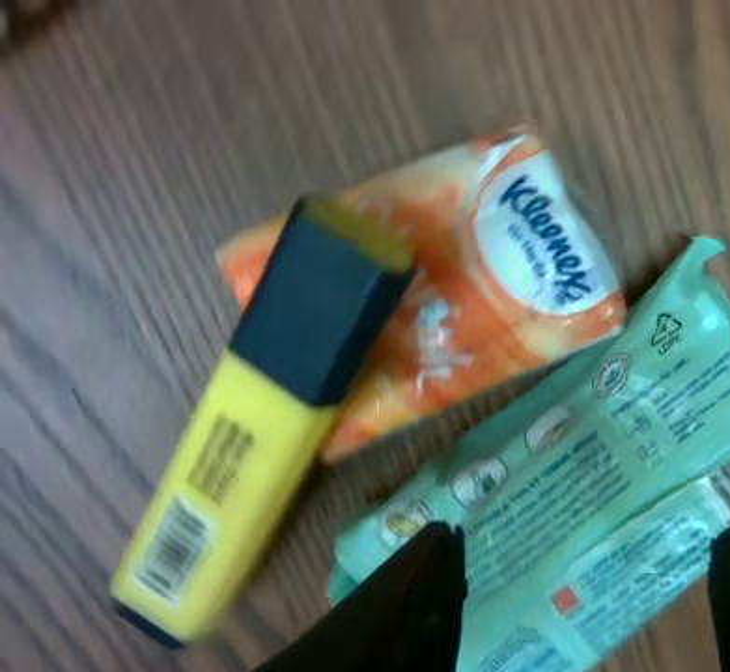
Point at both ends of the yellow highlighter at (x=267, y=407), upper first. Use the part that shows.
(x=365, y=216) and (x=146, y=642)

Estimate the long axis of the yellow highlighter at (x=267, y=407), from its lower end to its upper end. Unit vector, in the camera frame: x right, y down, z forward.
(0.40, -0.77, -0.50)

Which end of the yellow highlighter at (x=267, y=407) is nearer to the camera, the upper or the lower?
upper

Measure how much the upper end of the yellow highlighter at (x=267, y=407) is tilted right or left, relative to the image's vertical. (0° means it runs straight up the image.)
right by 27°

